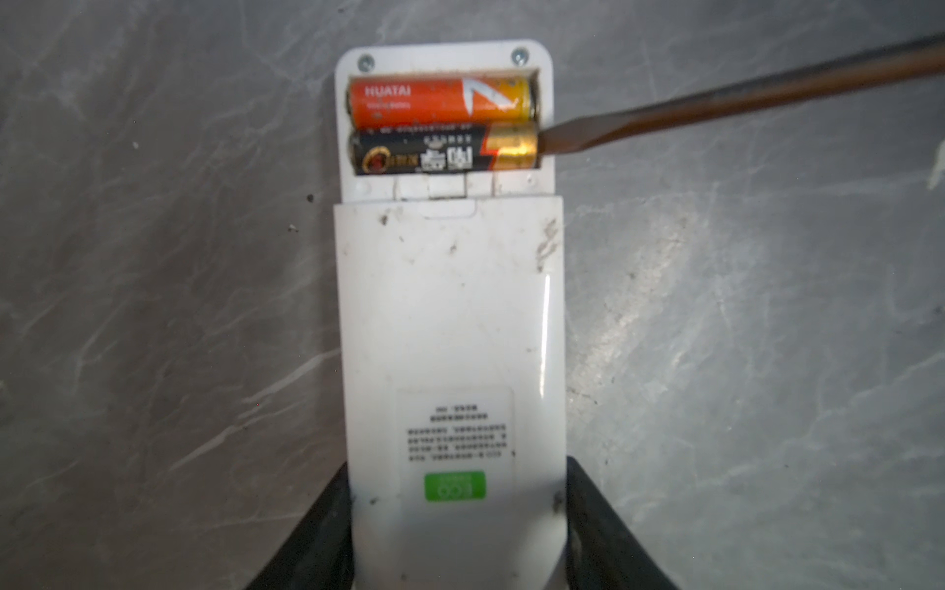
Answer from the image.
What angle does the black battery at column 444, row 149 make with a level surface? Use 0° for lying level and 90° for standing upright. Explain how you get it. Ends: left column 350, row 155; right column 537, row 144
Axis, right to left (right, down, forward): [-1.00, 0.05, -0.02]
Up: [-0.03, 0.20, -0.98]
Result: 3 degrees
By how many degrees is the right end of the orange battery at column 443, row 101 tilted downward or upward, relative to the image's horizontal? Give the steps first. Ends: right column 537, row 96; left column 348, row 106
Result: 3 degrees upward
